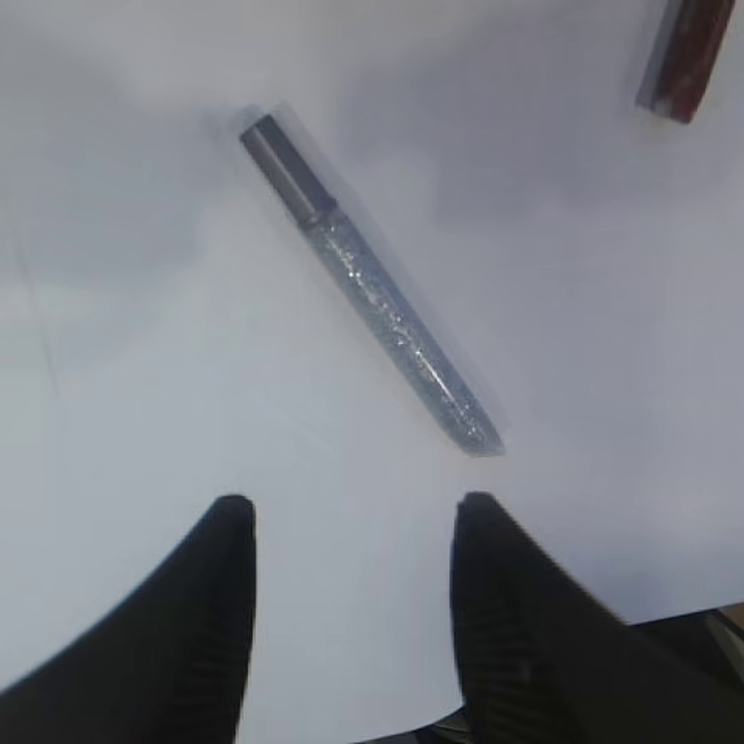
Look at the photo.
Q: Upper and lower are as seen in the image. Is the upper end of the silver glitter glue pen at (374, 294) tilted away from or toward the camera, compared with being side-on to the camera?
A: toward the camera
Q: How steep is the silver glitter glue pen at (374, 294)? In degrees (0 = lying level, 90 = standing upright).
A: 1°
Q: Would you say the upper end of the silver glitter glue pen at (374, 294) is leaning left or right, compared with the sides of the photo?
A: left
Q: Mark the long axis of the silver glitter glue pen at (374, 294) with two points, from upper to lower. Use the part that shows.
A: (253, 124) and (492, 460)
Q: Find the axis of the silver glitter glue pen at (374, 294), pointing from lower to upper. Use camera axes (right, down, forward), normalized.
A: x=-0.56, y=-0.76, z=-0.33
